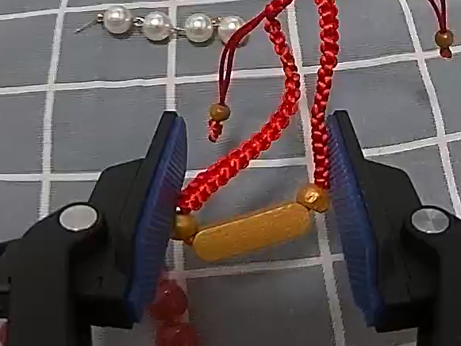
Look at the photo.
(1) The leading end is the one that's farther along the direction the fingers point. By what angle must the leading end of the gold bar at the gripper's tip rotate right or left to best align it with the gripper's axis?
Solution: Turn it left by 74 degrees.
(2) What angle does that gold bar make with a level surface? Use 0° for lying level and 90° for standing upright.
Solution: 2 degrees.
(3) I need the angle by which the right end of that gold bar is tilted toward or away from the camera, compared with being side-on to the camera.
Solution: Away from the camera by 4 degrees.
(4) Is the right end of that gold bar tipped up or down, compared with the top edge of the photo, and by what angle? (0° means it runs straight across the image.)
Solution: Up by 17 degrees.
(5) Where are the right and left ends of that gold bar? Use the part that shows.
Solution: [310, 213] and [193, 249]
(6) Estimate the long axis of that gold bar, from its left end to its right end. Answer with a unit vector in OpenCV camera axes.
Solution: (0.96, -0.29, 0.06)
